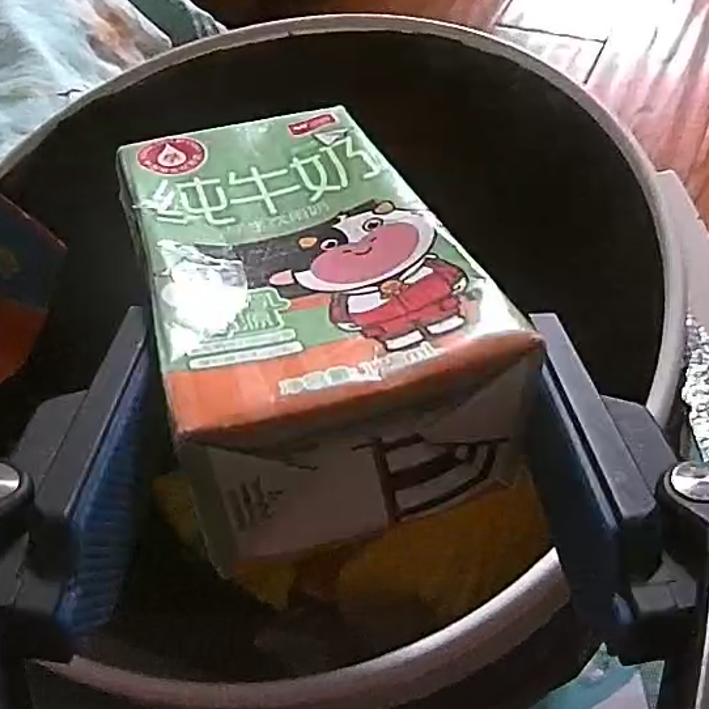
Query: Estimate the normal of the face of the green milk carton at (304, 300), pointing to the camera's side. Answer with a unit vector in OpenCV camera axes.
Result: (-0.11, -0.70, -0.70)
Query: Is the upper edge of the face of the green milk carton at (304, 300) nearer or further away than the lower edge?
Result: further away
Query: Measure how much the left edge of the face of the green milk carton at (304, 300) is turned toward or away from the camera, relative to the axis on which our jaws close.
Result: 7° away
